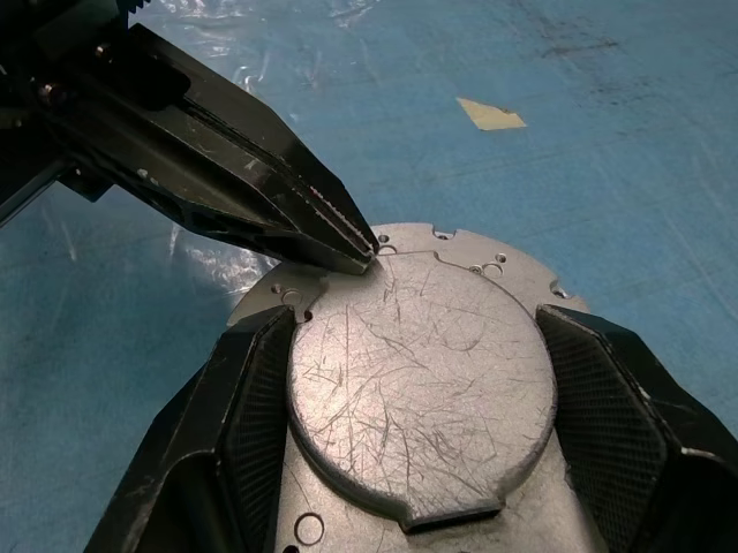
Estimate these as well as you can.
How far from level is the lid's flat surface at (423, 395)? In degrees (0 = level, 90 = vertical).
6°
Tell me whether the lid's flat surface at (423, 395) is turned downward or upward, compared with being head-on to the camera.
up
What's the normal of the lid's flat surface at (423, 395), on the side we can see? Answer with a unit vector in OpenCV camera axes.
(0.01, -0.65, -0.76)
